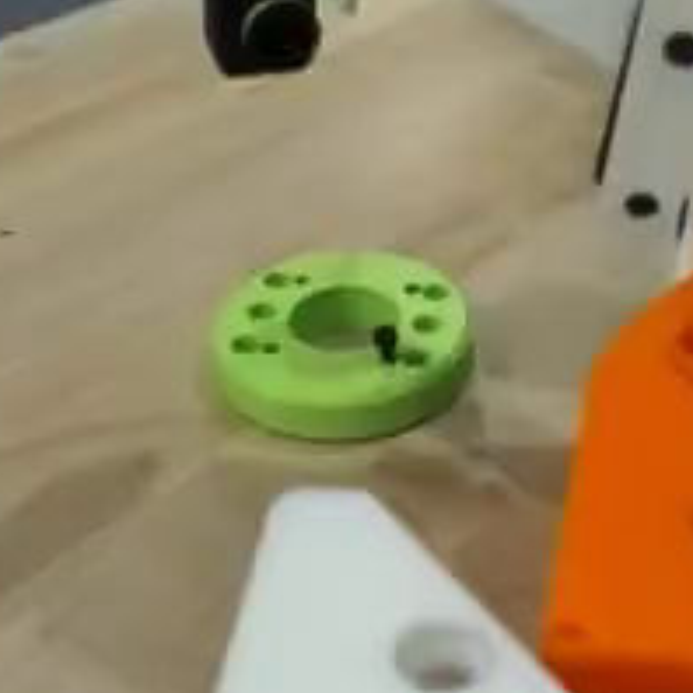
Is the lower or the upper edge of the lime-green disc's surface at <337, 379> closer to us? Lower.
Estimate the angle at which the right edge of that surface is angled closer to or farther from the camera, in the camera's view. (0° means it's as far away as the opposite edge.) Closer by 7°.
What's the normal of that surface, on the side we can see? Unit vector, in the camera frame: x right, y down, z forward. x=-0.08, y=-0.78, z=-0.63
